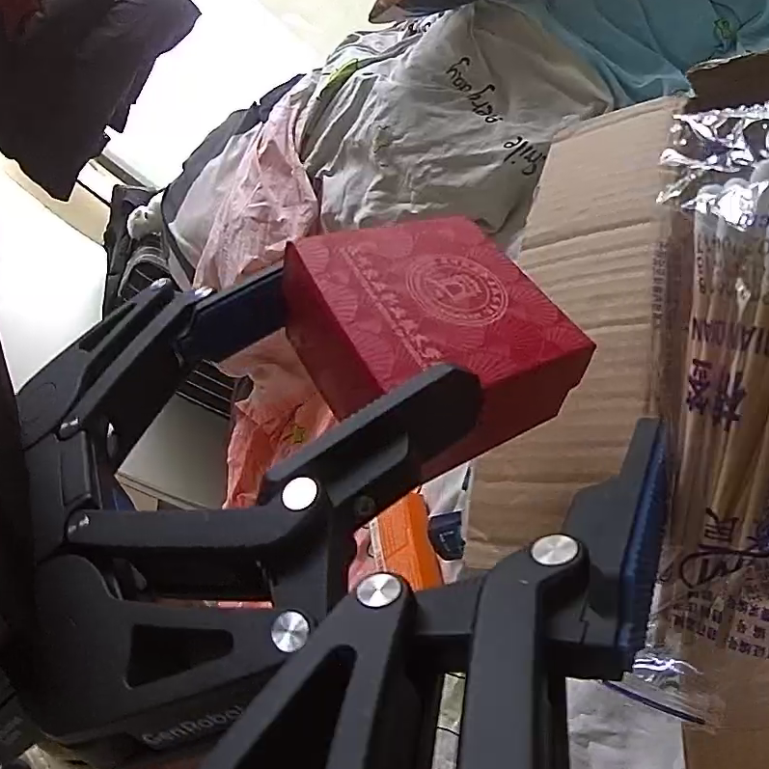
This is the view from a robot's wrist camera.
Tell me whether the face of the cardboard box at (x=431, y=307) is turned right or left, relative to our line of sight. right
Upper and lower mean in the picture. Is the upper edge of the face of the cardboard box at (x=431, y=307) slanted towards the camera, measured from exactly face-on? no
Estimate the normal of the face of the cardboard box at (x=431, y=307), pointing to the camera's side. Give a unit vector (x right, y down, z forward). (0.14, -0.65, -0.74)
